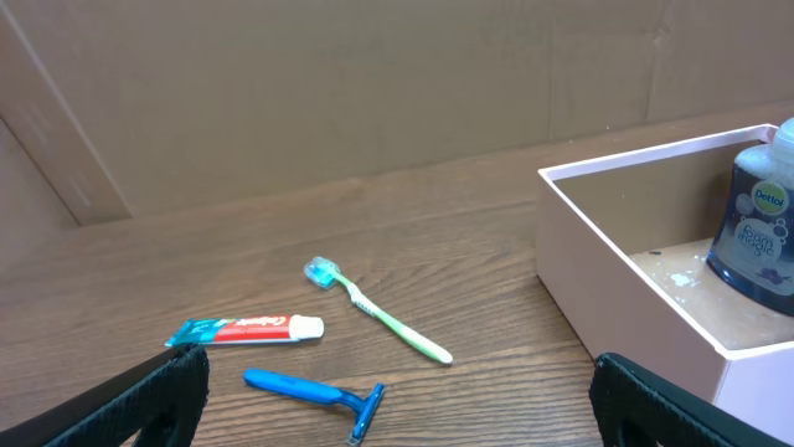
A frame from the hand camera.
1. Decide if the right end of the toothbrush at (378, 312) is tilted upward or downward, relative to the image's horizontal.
Downward.
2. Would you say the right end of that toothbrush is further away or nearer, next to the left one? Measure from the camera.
Nearer.
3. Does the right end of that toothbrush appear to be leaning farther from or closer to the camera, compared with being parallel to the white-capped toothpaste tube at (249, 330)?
Closer to the camera.
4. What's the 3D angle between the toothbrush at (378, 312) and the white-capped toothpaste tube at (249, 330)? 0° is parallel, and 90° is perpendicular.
41 deg.
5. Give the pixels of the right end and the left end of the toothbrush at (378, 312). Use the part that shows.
(449, 366) and (310, 259)
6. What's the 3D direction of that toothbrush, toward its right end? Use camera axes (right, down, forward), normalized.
[0.63, 0.30, -0.72]
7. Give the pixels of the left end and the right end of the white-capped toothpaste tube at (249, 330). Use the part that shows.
(166, 334) and (323, 327)
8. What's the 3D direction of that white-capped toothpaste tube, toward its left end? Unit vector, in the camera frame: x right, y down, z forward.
[-0.96, 0.11, 0.26]
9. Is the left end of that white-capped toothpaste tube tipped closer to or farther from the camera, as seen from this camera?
Farther from the camera.
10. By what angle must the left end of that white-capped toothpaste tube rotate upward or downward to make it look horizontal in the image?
Turn it 3 deg upward.
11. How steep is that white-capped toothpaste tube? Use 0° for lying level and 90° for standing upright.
3 deg.
